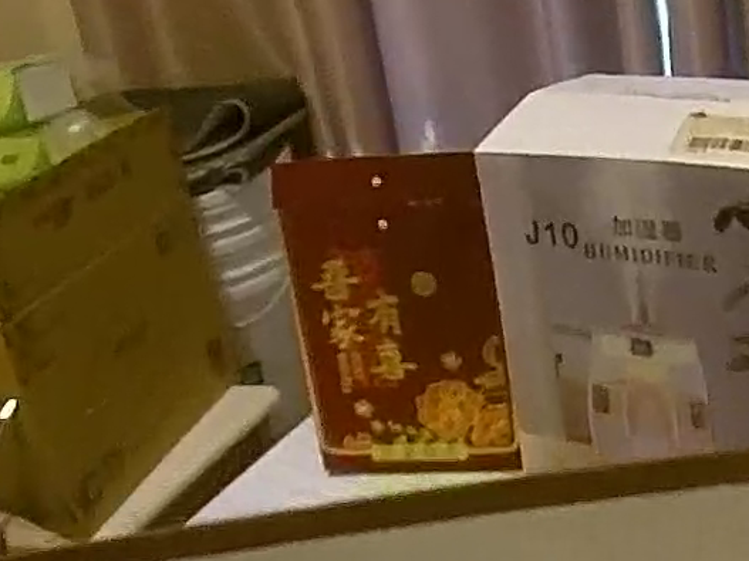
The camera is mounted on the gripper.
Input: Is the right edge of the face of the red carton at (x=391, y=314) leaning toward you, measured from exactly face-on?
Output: Yes.
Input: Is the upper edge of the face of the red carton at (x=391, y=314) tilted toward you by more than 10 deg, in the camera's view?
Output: Yes.
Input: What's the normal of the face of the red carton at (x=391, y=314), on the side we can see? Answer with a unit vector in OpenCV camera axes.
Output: x=-0.28, y=0.38, z=-0.88
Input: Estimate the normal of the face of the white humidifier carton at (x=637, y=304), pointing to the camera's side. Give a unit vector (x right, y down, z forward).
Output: x=-0.52, y=0.42, z=-0.75
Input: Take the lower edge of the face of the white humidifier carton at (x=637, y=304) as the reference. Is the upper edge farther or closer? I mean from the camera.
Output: Closer.
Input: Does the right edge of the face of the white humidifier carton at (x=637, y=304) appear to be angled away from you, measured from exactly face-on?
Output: No.
